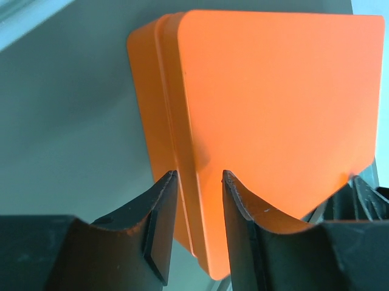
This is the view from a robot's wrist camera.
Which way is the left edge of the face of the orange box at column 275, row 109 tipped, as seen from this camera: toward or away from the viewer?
toward
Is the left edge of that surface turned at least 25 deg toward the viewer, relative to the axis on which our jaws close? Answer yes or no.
yes
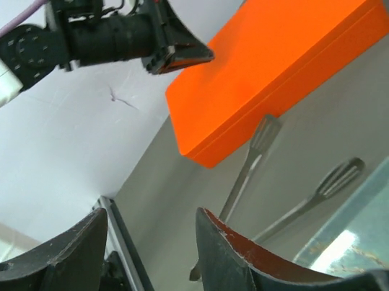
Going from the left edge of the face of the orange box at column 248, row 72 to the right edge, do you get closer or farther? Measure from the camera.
closer
